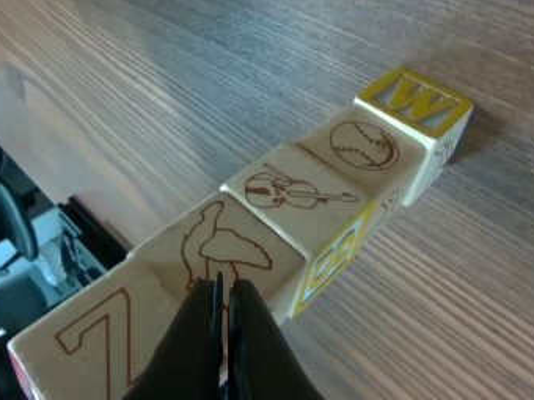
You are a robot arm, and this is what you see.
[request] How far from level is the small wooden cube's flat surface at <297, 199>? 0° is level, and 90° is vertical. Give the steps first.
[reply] Normal (right, down, forward): x=0.15, y=-0.63, z=-0.76
Up: x=-0.66, y=0.49, z=-0.56
Result: 89 degrees
